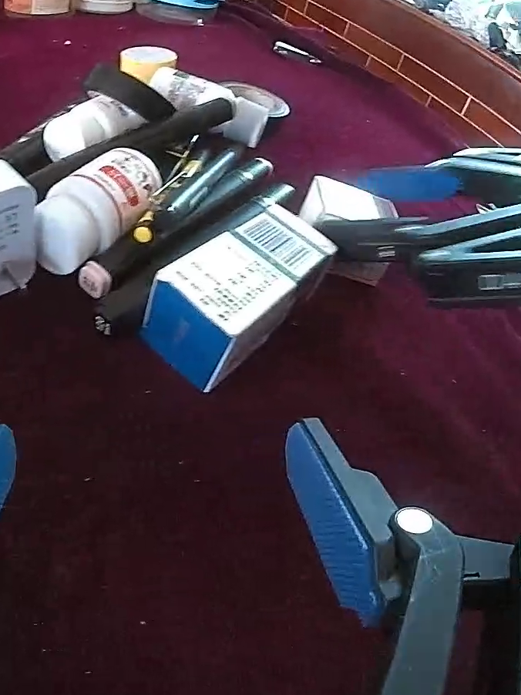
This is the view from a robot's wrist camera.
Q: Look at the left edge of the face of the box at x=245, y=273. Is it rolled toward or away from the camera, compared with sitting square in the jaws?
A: Toward
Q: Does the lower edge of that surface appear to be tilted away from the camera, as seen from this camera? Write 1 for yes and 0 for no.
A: 0
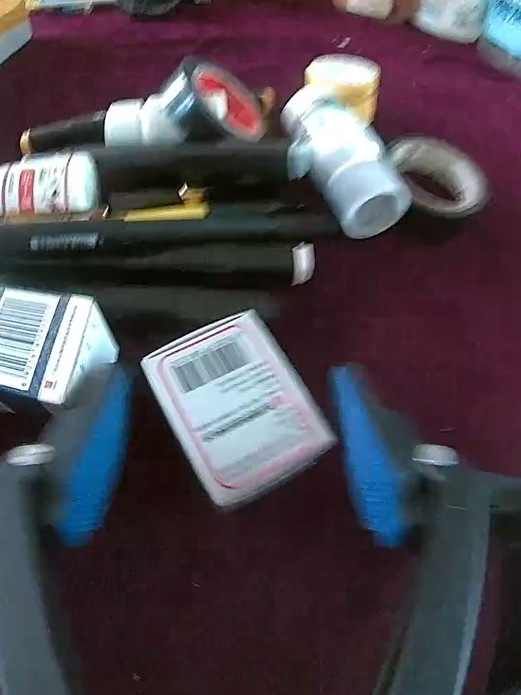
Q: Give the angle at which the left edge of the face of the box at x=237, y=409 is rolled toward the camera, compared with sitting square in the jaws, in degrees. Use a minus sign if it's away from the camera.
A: -3
